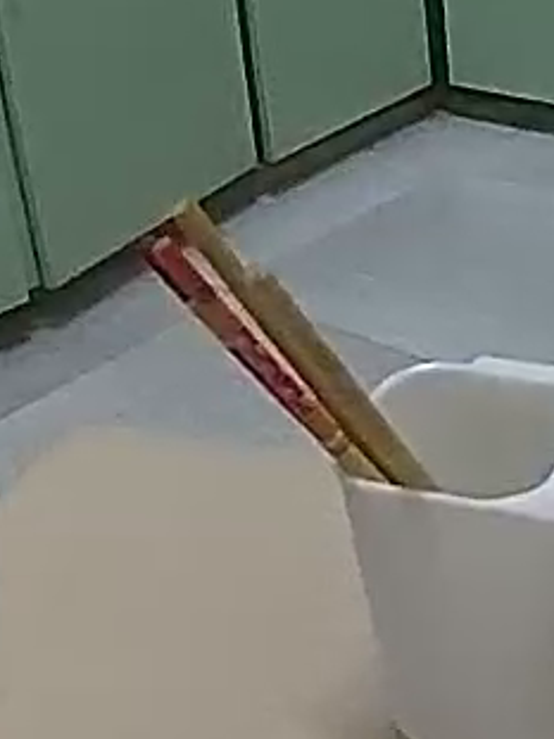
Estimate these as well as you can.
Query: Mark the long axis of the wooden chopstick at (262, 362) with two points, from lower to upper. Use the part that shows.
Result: (377, 484) and (149, 237)
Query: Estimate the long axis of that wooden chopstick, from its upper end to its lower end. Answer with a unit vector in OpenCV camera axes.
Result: (0.58, 0.63, 0.51)
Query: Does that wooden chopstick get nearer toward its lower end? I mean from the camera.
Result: no
